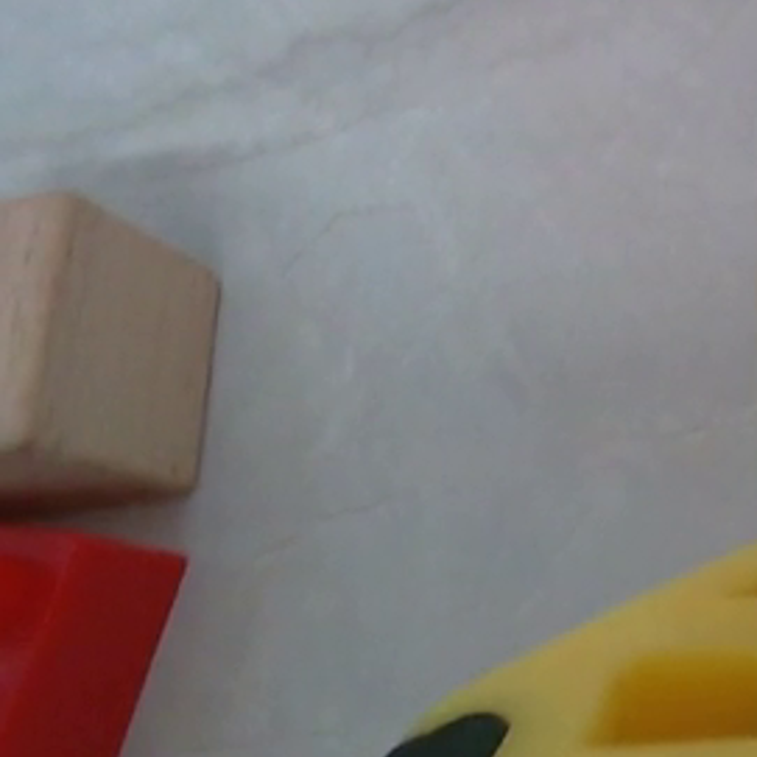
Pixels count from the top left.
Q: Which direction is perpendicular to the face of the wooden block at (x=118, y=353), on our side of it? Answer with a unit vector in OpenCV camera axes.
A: [0.90, -0.13, -0.42]
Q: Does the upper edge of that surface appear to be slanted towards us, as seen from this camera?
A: no
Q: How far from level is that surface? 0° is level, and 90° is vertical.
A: 90°
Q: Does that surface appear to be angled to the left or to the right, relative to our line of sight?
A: to the right
